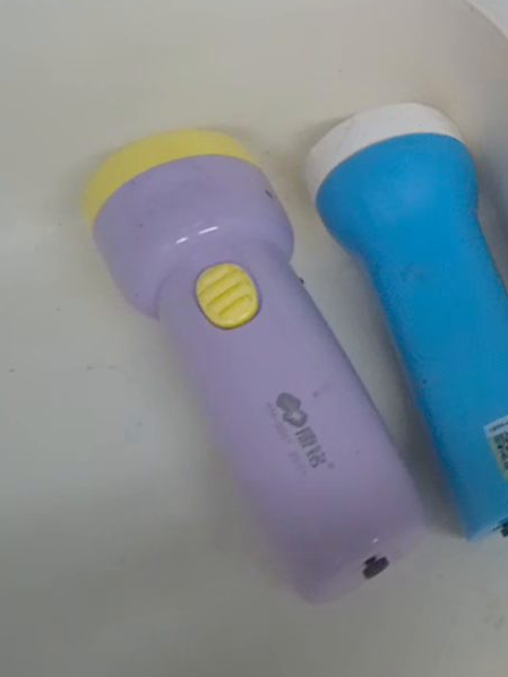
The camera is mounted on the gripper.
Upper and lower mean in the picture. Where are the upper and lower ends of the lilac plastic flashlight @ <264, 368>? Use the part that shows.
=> <144, 139> and <374, 576>
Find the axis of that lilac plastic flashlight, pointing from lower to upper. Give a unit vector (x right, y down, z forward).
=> x=-0.41, y=-0.81, z=0.41
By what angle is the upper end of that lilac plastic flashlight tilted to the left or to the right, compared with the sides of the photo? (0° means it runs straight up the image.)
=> 28 degrees left
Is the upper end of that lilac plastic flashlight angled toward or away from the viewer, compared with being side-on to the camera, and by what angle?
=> 24 degrees away
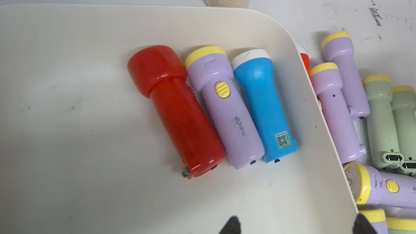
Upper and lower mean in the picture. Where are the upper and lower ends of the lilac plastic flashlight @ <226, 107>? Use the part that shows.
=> <200, 48> and <251, 163>
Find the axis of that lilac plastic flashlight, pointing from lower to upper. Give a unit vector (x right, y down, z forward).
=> x=-0.38, y=-0.88, z=0.27
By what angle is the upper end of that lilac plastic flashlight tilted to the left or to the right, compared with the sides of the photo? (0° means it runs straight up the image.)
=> 24 degrees left
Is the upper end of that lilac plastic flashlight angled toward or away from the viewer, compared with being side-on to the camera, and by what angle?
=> 17 degrees away
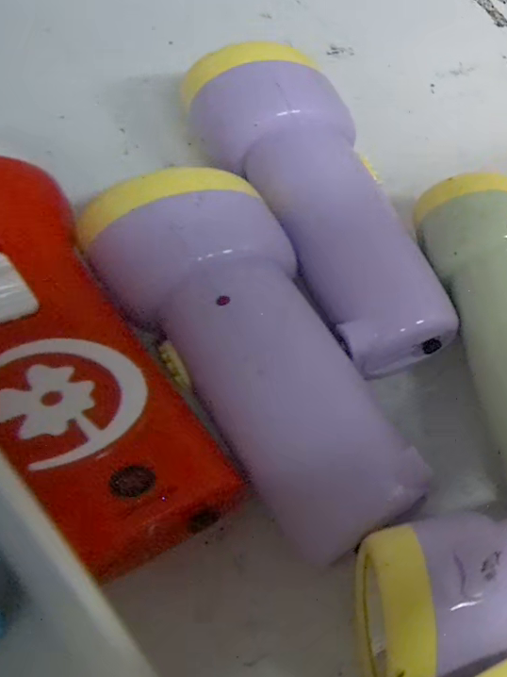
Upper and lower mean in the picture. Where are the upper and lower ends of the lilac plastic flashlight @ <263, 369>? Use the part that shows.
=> <134, 178> and <375, 532>
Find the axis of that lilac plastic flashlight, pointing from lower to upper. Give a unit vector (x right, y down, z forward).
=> x=-0.44, y=-0.79, z=0.41
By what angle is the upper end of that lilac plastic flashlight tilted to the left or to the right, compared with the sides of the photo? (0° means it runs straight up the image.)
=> 34 degrees left
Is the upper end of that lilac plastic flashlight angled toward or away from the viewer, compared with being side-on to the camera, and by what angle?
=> 24 degrees away
